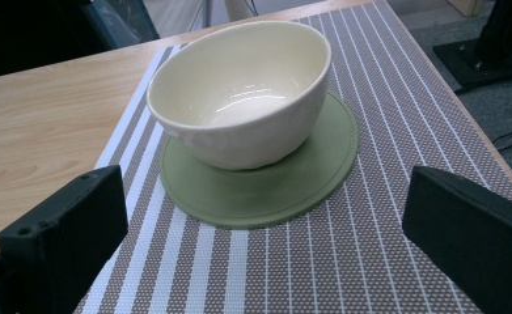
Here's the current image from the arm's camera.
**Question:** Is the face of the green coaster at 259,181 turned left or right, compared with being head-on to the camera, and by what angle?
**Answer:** left by 14 degrees

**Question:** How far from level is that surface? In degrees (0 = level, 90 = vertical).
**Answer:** 0 degrees

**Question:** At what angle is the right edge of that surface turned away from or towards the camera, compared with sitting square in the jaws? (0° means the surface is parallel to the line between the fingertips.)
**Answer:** towards by 15 degrees

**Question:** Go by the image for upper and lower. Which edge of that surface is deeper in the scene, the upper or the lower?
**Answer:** upper

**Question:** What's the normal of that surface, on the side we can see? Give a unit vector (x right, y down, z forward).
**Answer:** (-0.20, -0.65, -0.73)

